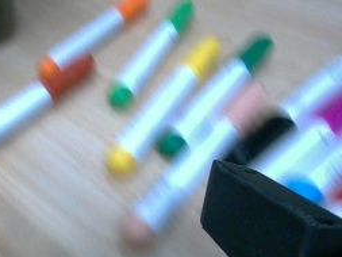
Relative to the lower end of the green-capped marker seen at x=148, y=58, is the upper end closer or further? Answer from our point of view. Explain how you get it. Ends: upper x=191, y=2; lower x=111, y=105
Axis, lower to upper (right, down, forward): x=0.38, y=-0.67, z=0.64
Result: Further.
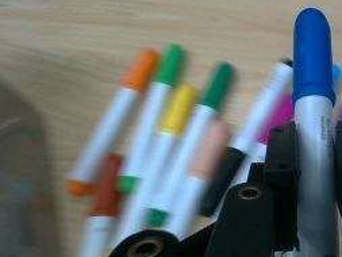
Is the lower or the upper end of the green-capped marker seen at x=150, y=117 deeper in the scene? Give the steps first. Ends: upper x=177, y=44; lower x=122, y=193
Axis, lower to upper (right, down, forward): x=0.26, y=-0.86, z=0.45
Result: Upper.
